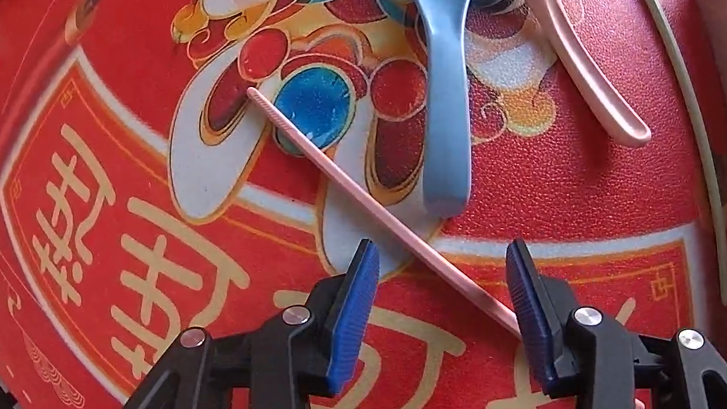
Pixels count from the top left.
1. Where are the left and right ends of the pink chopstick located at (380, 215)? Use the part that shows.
(248, 88) and (523, 331)
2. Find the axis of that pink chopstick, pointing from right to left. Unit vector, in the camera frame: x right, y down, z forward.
(-0.74, -0.66, 0.13)
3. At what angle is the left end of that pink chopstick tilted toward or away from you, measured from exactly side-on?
6° away.
